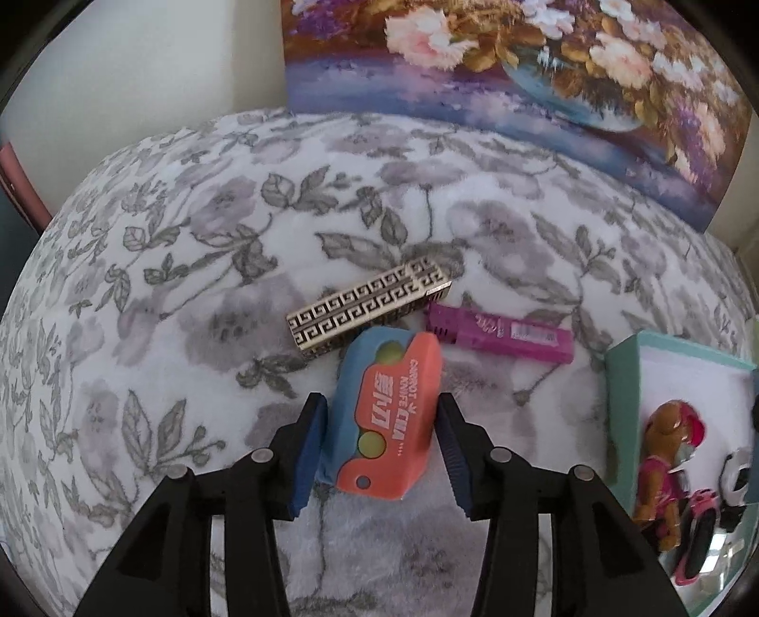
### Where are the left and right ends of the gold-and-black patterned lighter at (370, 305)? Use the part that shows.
(295, 343) and (445, 268)

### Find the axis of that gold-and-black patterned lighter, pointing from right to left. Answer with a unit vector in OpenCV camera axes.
[-0.87, 0.44, -0.21]

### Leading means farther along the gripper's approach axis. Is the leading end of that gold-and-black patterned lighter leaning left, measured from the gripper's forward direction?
no

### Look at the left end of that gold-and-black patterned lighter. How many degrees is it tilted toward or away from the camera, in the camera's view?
toward by 12 deg

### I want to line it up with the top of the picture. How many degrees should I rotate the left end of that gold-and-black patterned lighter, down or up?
turn it up by 27 deg

